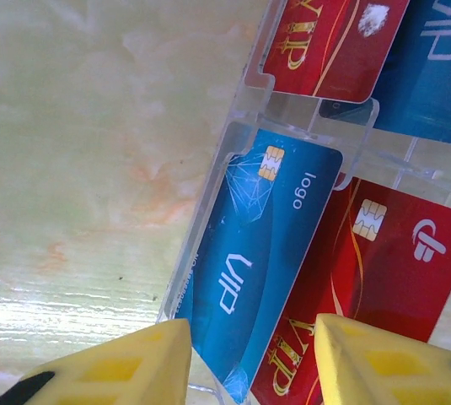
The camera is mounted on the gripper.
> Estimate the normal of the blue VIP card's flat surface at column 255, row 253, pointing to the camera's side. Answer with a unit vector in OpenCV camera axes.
[-0.71, -0.14, -0.69]
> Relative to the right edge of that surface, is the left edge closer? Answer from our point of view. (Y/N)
N
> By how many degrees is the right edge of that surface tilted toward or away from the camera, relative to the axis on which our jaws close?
41° toward the camera.
